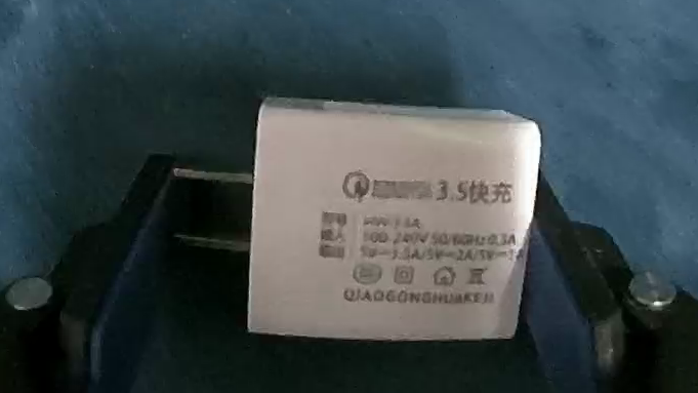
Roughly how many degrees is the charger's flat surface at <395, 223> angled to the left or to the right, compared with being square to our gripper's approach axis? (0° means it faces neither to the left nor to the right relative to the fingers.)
0°
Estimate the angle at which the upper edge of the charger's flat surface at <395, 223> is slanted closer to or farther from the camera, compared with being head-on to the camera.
closer to the camera by 7°
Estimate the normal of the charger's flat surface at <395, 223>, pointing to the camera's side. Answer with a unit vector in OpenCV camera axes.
(0.02, 0.07, -1.00)
